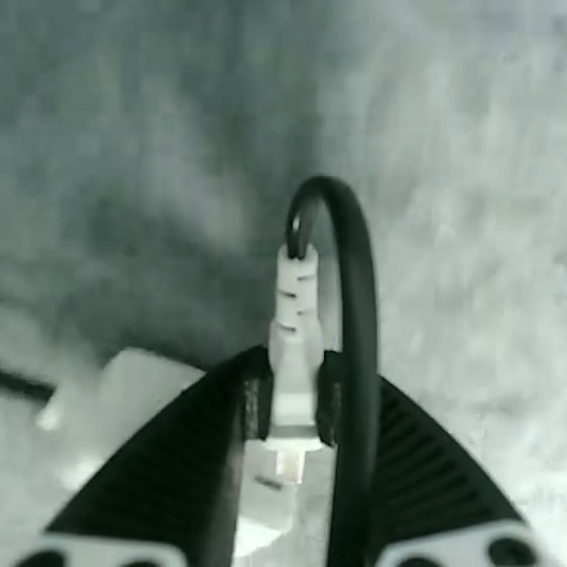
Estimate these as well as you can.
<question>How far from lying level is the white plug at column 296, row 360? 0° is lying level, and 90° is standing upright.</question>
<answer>23 degrees.</answer>
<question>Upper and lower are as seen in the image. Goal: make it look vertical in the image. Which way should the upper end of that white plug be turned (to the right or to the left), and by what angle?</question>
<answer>Turn it left by 3 degrees.</answer>
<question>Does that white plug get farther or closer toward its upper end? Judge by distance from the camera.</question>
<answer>Closer.</answer>
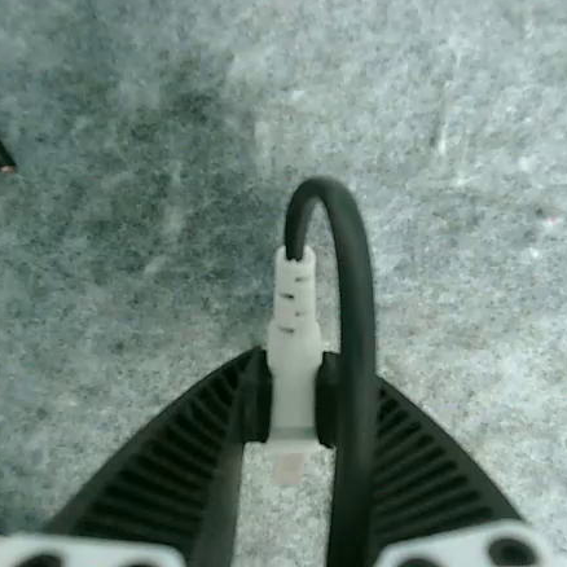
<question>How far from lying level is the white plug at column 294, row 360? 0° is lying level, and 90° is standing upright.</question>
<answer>14 degrees.</answer>
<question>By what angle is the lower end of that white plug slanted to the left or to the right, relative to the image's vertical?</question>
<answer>0 degrees.</answer>
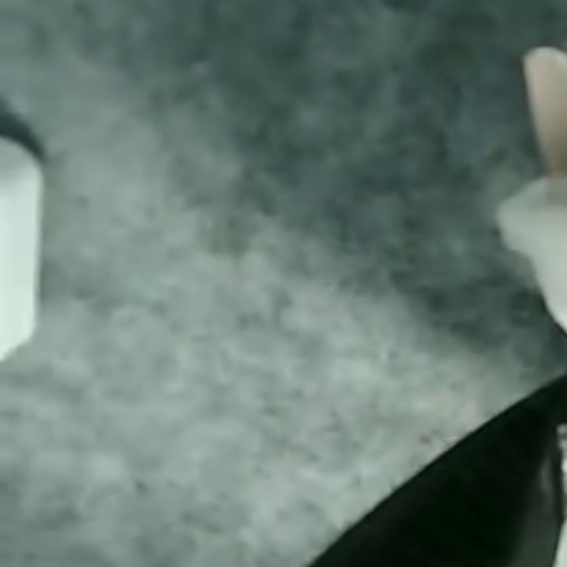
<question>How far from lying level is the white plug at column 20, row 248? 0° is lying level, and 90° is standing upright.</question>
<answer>2 degrees.</answer>
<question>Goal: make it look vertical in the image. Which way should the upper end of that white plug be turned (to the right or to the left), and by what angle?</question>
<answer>Turn it left by 1 degree.</answer>
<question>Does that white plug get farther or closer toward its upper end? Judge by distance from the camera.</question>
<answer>Closer.</answer>
